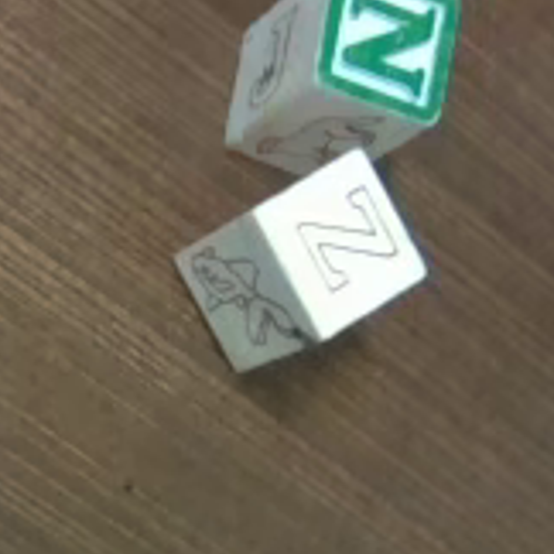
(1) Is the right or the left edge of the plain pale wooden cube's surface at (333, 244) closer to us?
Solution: The left edge
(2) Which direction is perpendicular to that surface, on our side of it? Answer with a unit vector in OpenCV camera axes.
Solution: [0.54, -0.30, -0.78]
